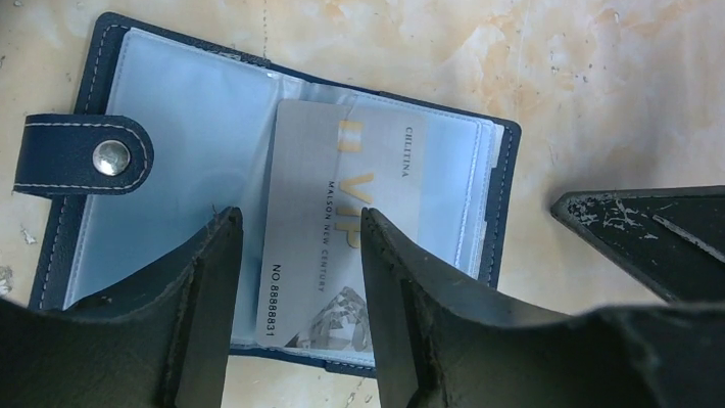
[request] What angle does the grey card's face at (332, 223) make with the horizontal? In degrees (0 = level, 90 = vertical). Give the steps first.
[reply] Normal (right, down, forward): (0.28, 0.05, -0.96)
Up: (0.47, 0.09, -0.88)
Result: 12 degrees
